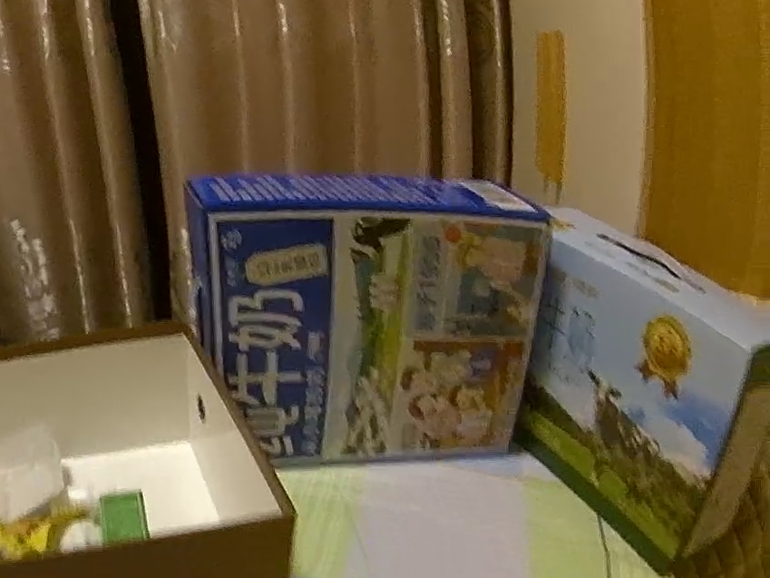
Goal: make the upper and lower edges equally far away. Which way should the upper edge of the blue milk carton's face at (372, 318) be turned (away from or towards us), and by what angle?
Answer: turn it away from us by 25 degrees
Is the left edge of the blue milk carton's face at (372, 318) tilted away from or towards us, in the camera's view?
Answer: towards us
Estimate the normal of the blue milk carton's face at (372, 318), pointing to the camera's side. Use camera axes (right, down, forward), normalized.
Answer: (0.34, 0.36, -0.87)
